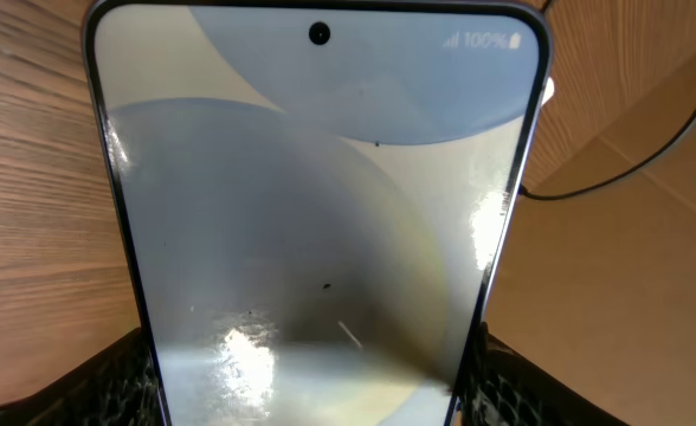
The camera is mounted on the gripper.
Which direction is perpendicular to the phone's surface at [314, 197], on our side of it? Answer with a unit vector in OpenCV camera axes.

[0.07, 0.39, -0.92]

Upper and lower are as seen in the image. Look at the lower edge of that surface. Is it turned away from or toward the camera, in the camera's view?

Away

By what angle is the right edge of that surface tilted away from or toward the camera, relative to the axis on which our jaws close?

0°

